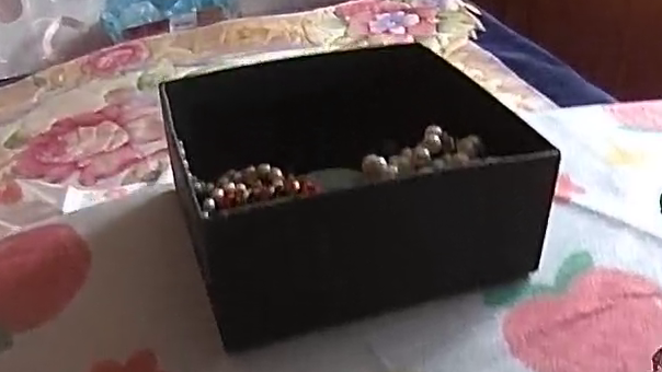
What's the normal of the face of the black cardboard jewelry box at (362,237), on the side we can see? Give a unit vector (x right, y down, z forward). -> [0.31, 0.48, -0.82]
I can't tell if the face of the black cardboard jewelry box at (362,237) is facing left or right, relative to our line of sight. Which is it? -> right
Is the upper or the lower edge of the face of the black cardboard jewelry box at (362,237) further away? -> the lower edge
